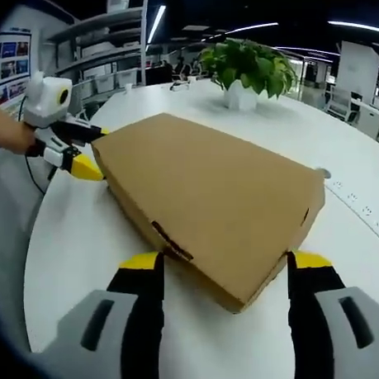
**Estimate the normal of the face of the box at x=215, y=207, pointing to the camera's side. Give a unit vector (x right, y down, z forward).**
x=-0.10, y=-0.74, z=-0.66

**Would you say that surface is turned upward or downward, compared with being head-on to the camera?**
Upward

